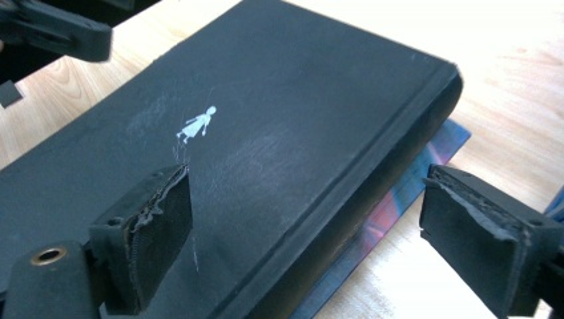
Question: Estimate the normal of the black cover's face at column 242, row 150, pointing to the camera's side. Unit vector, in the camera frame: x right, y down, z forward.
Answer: (-0.15, -0.50, -0.85)

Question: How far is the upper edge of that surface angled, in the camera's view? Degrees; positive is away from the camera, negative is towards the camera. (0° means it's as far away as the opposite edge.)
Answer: 33

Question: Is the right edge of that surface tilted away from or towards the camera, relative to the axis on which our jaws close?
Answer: Towards.

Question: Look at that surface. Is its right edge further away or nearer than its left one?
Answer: Nearer.

